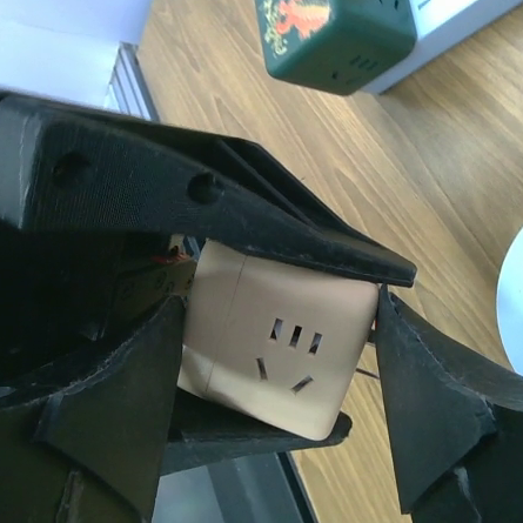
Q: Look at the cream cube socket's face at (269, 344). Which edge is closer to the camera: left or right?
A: right
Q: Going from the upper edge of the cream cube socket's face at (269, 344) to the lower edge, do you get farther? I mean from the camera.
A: yes
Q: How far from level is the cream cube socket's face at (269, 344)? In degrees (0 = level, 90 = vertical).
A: 45 degrees
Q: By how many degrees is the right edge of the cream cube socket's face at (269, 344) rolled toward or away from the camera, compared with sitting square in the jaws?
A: 6 degrees toward
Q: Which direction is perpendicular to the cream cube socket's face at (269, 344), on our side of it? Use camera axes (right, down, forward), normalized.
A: [-0.19, 0.11, -0.97]
